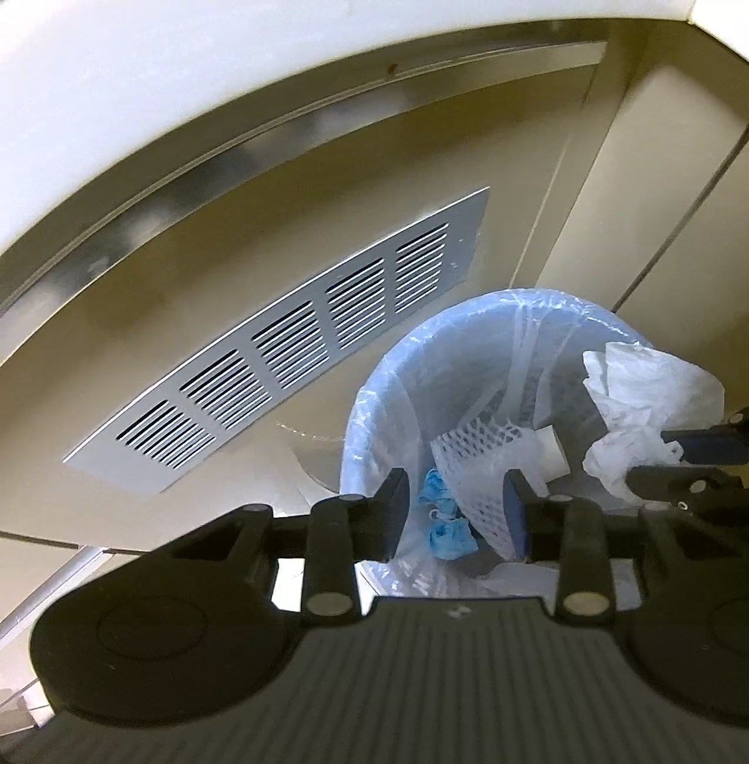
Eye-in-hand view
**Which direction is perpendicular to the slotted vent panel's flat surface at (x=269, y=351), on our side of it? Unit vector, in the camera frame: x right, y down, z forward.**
x=0.58, y=0.74, z=-0.34

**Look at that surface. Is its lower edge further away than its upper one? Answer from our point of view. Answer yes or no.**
yes

